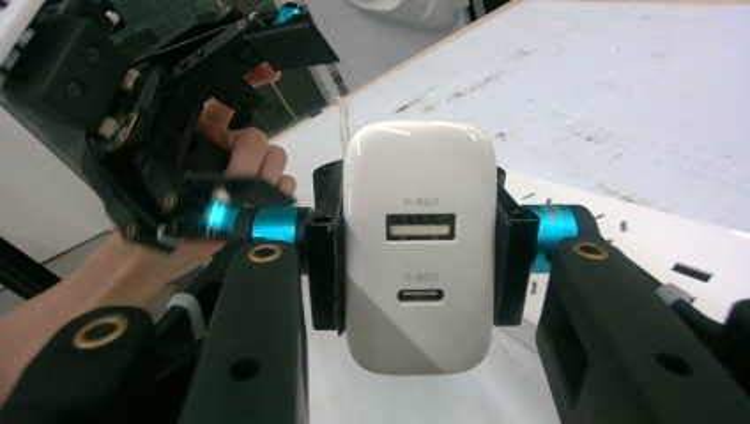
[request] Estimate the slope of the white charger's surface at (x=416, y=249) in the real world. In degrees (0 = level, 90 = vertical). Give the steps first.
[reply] Normal (right, down, forward): x=-0.06, y=0.11, z=-0.99
Up: x=-0.40, y=-0.72, z=-0.56
Result: 60°.
